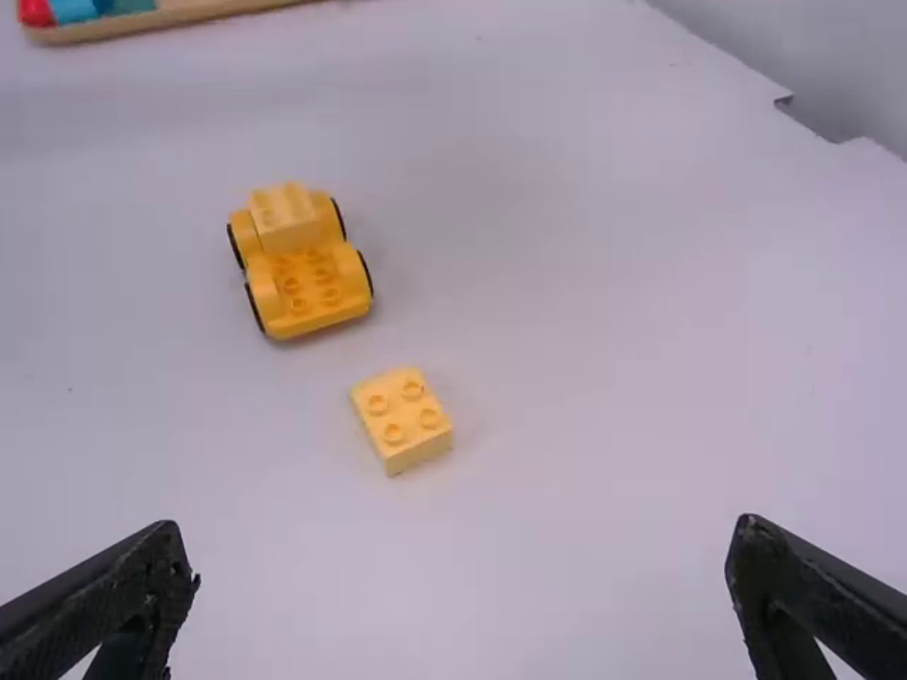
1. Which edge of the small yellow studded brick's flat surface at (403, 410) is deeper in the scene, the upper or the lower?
upper
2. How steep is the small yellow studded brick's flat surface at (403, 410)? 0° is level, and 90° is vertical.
5°
